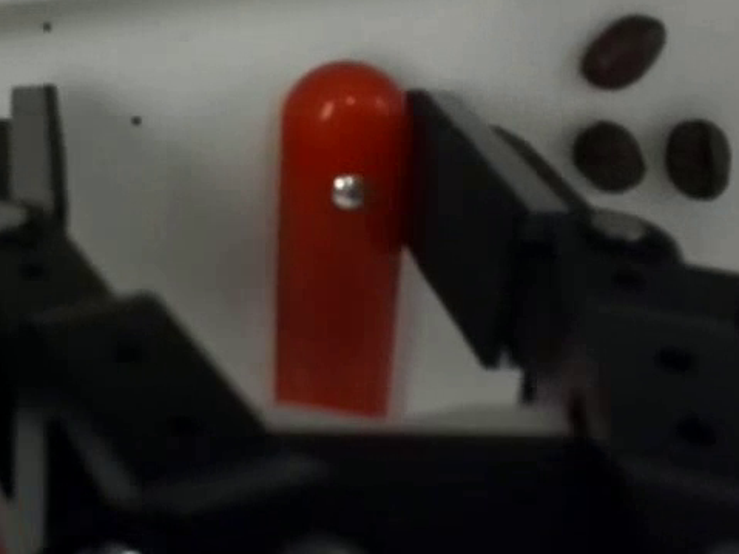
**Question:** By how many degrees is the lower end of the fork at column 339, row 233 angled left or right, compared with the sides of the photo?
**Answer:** left by 2 deg

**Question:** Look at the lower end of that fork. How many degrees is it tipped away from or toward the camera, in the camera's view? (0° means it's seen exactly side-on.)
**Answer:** away by 23 deg

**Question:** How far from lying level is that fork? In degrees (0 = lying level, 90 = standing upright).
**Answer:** 5 deg

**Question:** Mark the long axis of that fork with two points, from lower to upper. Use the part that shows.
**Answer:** column 333, row 414 and column 345, row 61

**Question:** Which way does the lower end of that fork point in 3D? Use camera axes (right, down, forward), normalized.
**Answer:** x=-0.06, y=0.91, z=0.42

